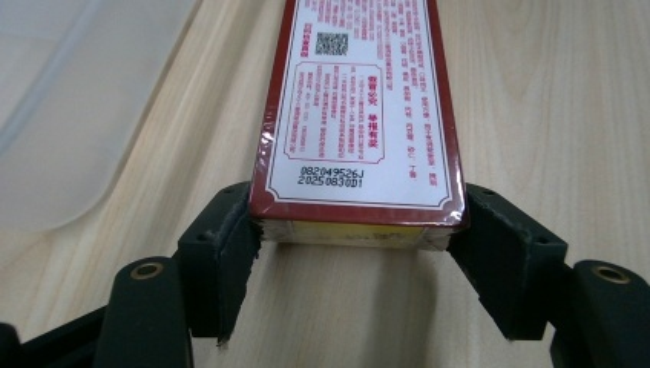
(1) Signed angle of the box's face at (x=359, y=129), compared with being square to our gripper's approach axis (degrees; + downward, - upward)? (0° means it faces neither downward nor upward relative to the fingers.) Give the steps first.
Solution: Normal (right, down, forward): [-0.02, -0.42, -0.91]
Fingers: [0.00, -0.30, 0.95]
Result: -42
